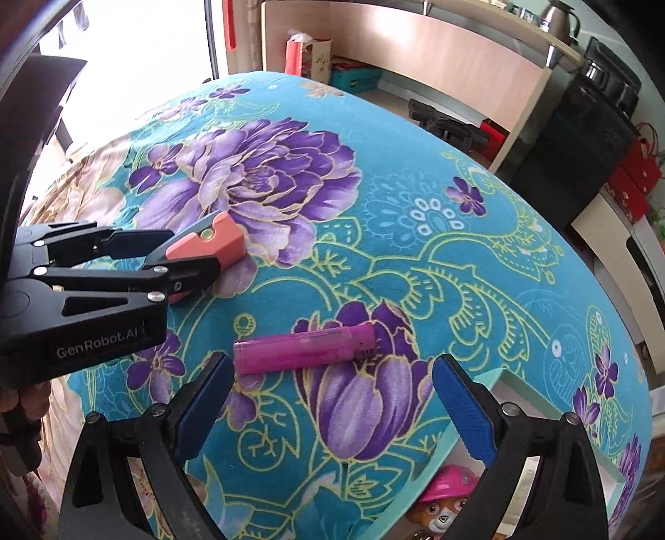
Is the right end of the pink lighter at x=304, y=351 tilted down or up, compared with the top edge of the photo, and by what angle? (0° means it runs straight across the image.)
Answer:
9° up
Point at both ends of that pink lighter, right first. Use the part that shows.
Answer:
x=375, y=338 and x=233, y=360
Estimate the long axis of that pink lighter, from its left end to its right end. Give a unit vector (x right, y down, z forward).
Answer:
[0.98, -0.14, 0.13]
